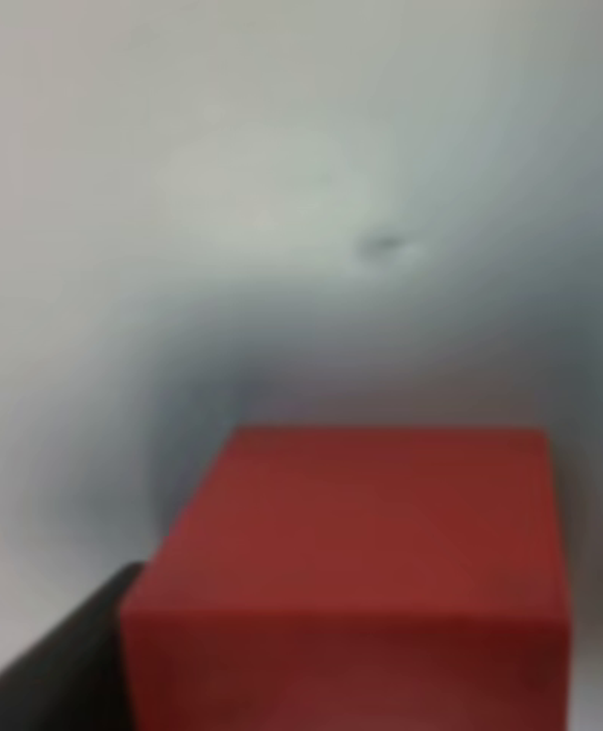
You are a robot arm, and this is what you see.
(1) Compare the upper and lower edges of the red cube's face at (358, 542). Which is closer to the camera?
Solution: Lower
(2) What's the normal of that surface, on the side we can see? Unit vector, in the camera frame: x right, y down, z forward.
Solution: x=-0.07, y=-0.90, z=-0.43
